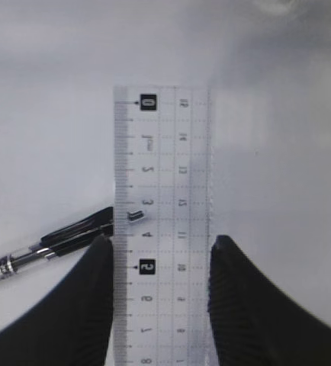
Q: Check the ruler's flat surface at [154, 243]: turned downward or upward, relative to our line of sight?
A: Down.
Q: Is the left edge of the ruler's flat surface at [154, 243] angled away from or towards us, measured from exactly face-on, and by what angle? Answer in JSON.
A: {"direction": "towards", "degrees": 5}
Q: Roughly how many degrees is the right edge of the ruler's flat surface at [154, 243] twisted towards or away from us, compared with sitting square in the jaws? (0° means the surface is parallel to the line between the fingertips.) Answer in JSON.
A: {"direction": "away", "degrees": 4}
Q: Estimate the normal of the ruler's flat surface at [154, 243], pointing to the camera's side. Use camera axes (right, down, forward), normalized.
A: (0.11, 0.08, -0.99)
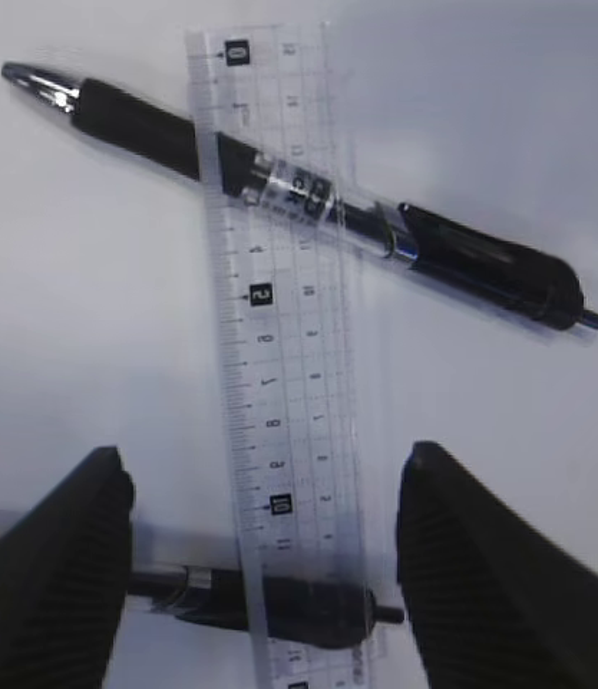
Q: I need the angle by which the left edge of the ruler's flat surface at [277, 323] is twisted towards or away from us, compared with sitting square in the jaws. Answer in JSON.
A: {"direction": "towards", "degrees": 5}
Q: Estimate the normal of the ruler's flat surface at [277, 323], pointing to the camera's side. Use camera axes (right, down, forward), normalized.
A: (0.16, 0.23, -0.96)
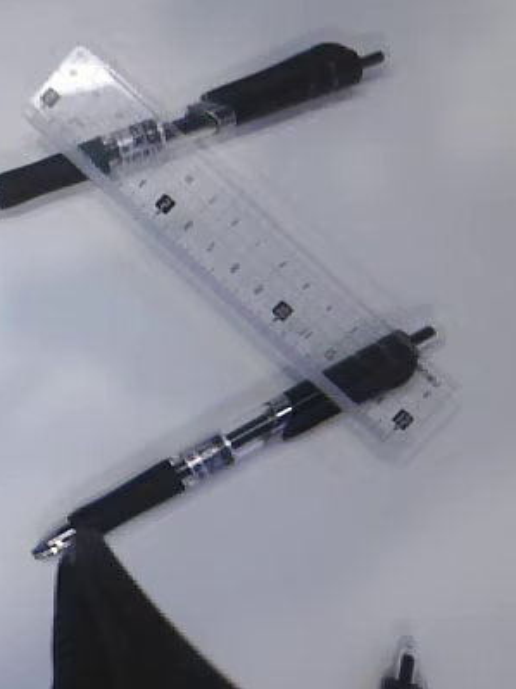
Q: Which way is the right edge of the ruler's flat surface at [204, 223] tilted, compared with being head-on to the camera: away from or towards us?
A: Away.
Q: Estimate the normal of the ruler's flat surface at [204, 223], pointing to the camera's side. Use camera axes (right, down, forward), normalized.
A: (0.24, -0.05, -0.97)
